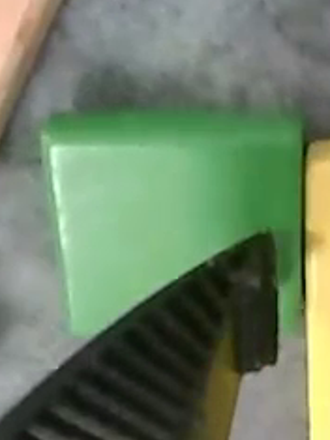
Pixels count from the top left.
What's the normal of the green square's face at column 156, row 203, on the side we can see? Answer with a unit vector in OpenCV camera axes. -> (-0.18, 0.52, -0.84)
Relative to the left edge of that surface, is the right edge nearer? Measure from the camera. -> Yes
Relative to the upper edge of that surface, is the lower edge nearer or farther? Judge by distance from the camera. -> Farther
